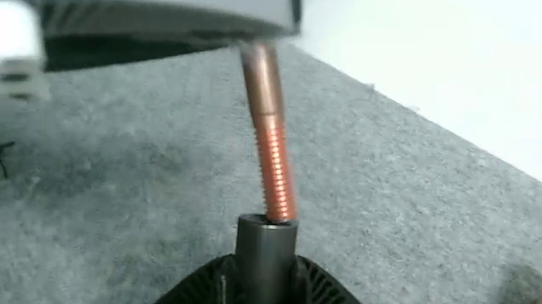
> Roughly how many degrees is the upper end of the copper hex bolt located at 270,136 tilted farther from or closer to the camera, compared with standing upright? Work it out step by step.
Ends: upper 258,43; lower 282,222
Axis, lower to upper (right, down, forward): x=-0.14, y=-0.98, z=-0.14
Up: x=0.19, y=-0.79, z=-0.58
Result: 28° farther from the camera
